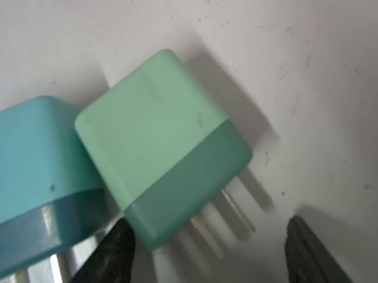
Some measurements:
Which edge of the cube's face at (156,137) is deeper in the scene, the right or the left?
Left

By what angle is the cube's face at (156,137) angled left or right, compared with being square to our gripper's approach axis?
Left by 5 degrees

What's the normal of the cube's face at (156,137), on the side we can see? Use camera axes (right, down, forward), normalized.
[-0.13, -0.10, -0.99]

